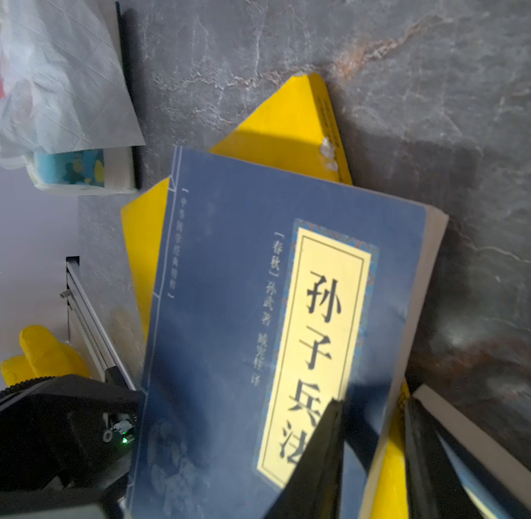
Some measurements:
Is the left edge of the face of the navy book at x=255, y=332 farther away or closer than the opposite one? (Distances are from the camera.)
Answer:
Farther away
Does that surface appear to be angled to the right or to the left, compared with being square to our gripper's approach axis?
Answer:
To the left
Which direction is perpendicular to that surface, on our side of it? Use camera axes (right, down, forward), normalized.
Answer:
(-0.74, 0.05, -0.67)
